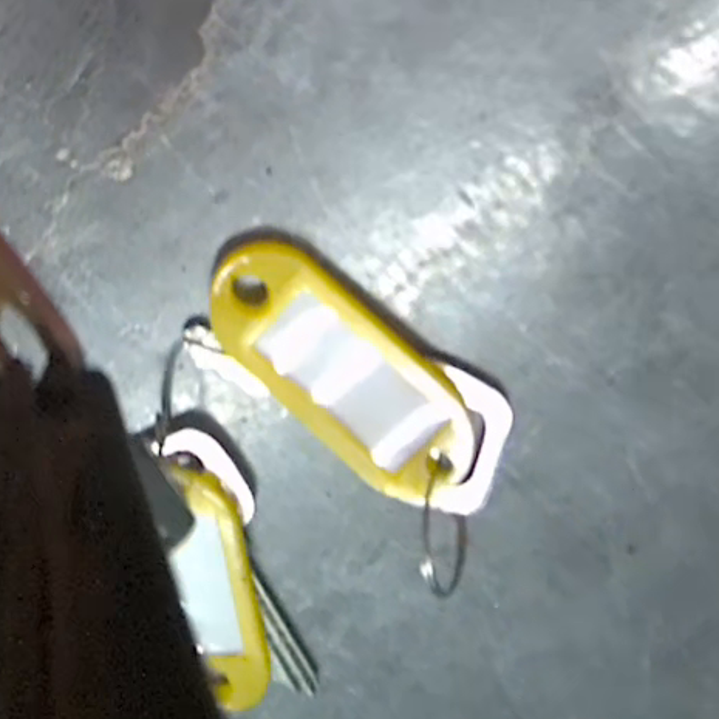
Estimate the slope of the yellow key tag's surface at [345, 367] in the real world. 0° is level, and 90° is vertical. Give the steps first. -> Normal (right, down, forward): [0.00, 0.56, -0.83]
Up: [-0.02, 0.58, -0.81]
Result: 2°.
